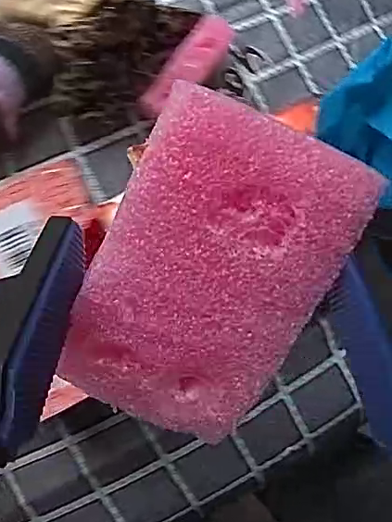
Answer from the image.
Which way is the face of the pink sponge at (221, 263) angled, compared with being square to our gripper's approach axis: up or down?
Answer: up
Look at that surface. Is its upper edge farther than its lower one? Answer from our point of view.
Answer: no
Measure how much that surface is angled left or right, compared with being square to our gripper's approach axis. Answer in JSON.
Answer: {"direction": "none", "degrees": 0}
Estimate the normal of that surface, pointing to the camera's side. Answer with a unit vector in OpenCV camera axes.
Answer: (0.00, 0.31, -0.95)
